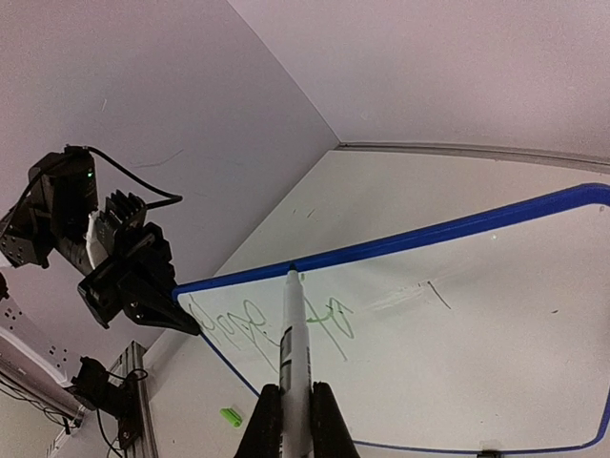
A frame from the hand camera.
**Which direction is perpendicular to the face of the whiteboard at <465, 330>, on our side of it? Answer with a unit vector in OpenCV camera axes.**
(-0.43, 0.53, -0.73)

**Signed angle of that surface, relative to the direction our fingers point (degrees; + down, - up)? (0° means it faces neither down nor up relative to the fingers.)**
10

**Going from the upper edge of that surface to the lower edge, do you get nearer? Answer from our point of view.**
no

